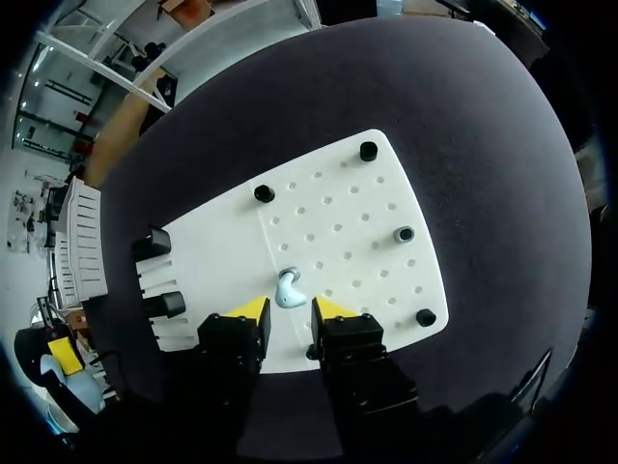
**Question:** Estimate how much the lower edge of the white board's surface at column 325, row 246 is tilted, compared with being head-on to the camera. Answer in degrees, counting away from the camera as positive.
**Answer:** 0

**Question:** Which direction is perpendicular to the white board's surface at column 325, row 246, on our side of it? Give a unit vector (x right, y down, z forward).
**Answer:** x=-0.21, y=-0.07, z=-0.97

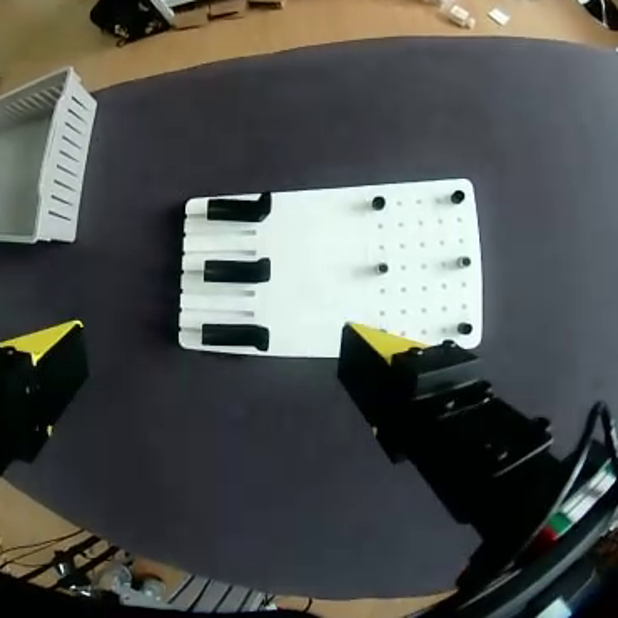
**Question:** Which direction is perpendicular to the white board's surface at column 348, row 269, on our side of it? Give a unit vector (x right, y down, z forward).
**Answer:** x=-0.12, y=0.03, z=-0.99

